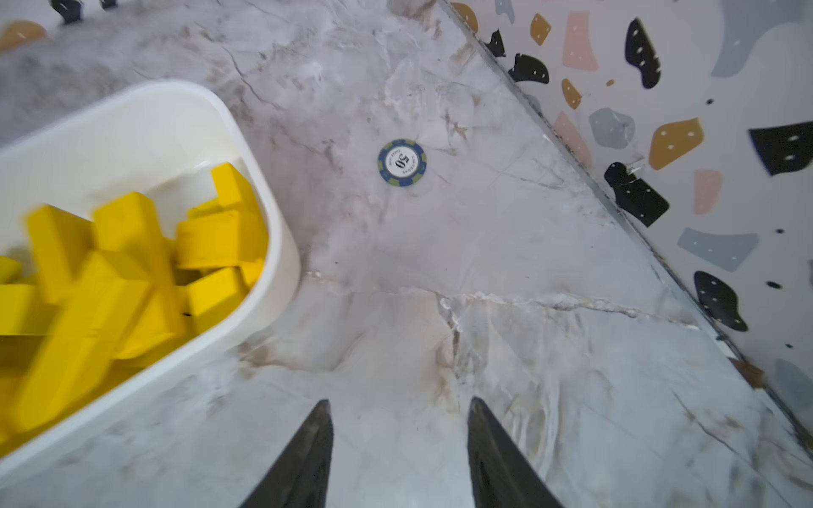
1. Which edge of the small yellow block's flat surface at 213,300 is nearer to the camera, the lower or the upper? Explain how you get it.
Normal (right, down, forward): x=-0.05, y=-0.27, z=-0.96
Result: lower
